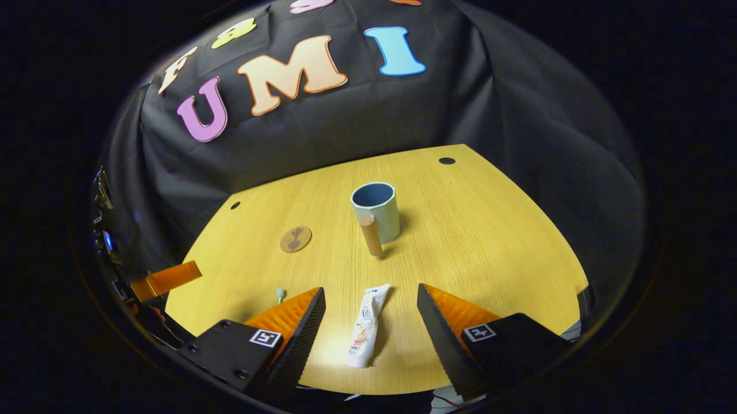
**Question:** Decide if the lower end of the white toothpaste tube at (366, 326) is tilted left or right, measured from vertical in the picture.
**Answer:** Left

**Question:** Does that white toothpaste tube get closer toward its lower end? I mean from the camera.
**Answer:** Yes

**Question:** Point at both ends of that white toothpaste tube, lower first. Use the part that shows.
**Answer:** (353, 367) and (377, 282)

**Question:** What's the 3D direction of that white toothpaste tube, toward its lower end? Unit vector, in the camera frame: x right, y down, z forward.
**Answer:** x=-0.21, y=0.63, z=-0.75

